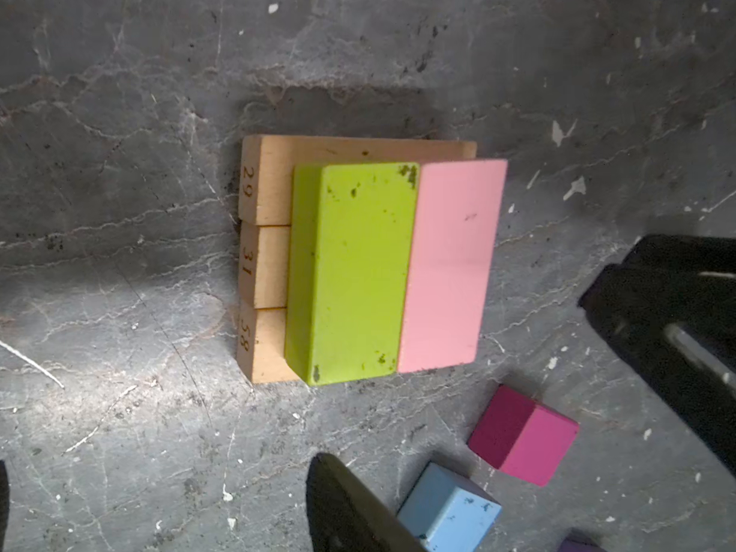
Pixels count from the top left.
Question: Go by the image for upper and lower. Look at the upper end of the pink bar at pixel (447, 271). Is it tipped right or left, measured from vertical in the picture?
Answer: right

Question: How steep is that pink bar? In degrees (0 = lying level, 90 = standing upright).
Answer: 1°

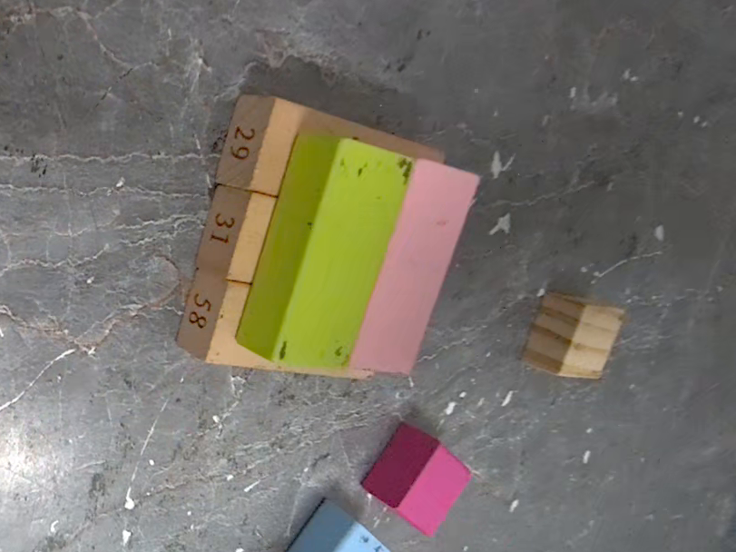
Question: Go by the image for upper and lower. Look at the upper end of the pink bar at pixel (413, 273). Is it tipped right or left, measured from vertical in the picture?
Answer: right

